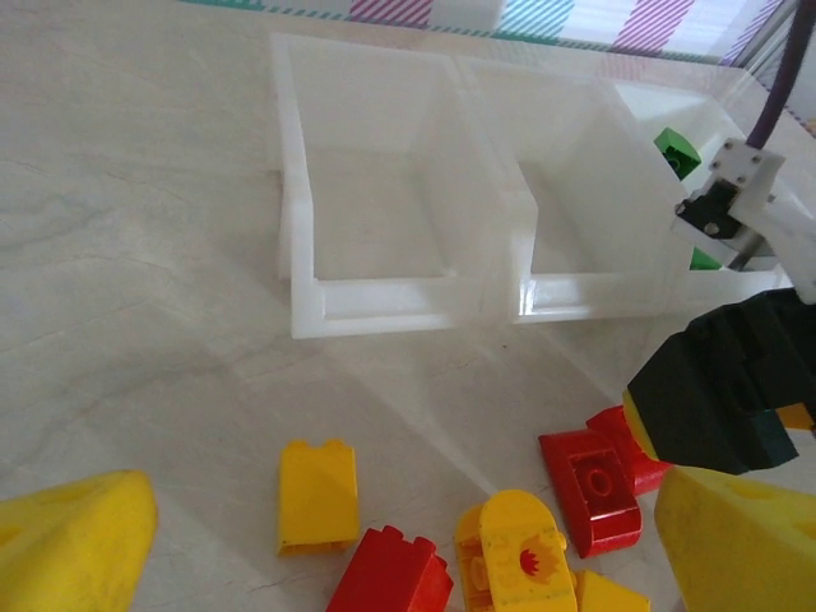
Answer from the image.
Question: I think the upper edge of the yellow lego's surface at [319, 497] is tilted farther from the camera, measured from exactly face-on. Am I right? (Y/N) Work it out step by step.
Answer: Normal (right, down, forward): (0.27, -0.55, -0.79)
Result: Y

